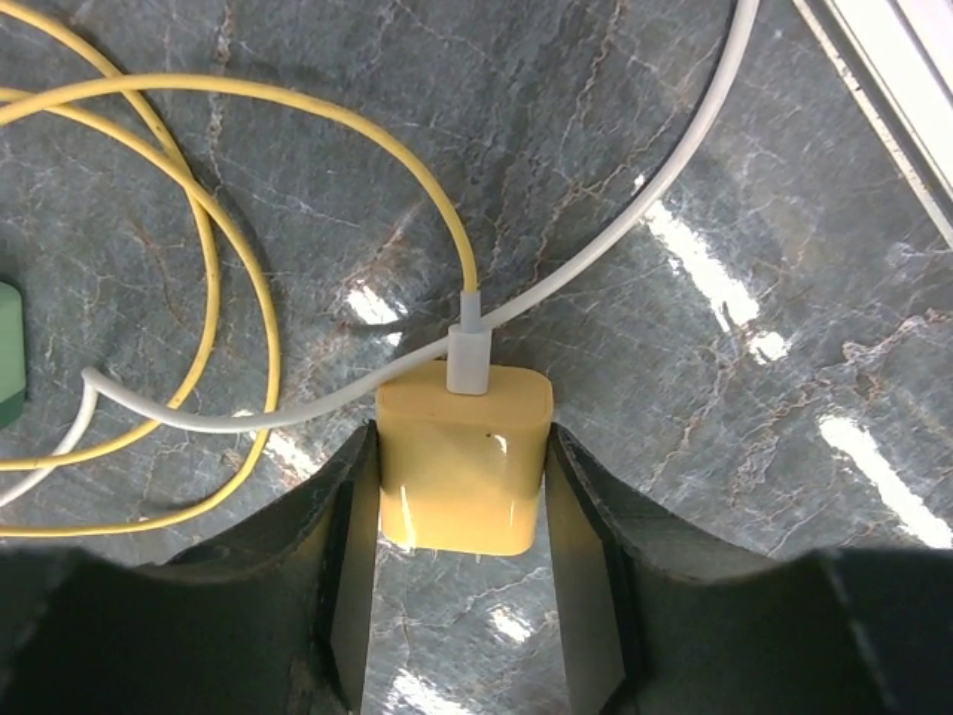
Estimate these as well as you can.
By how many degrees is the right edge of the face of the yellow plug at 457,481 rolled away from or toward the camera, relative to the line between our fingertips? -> 6° toward the camera.
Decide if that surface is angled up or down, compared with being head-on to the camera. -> Down.
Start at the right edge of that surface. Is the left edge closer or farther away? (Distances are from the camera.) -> Farther away.
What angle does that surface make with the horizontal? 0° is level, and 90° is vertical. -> 3°.
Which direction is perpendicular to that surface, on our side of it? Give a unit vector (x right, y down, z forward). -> (-0.10, 0.41, -0.91)
